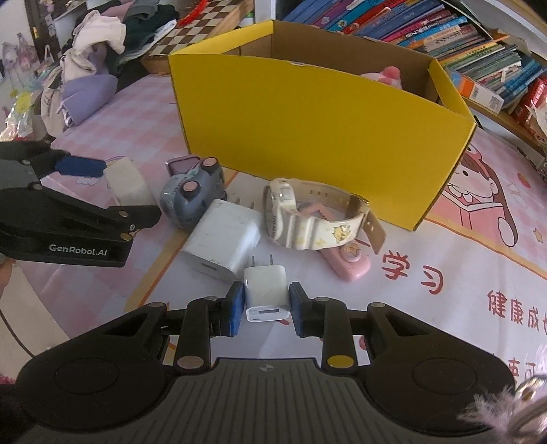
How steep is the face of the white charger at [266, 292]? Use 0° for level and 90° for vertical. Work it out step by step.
Normal (right, down, forward): (0.01, -0.73, -0.69)
Up: (0.02, -0.60, -0.80)
Result: 10°
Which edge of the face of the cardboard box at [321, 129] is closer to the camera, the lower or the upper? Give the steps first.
Normal (right, down, forward): (-0.40, 0.74, -0.55)
Result: Upper
